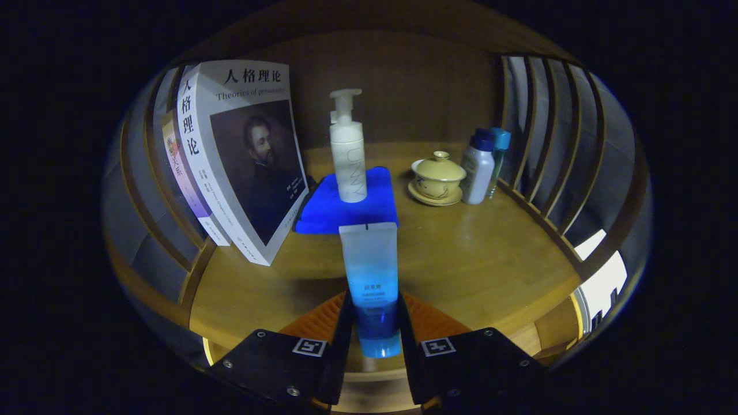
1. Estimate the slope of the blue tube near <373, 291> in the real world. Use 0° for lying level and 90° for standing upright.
49°
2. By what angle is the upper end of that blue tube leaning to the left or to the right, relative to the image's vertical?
To the left by 6°
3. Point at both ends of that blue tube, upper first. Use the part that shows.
<367, 223> and <381, 357>
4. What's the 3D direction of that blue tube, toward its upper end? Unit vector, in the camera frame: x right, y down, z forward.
[-0.08, -1.00, 0.04]
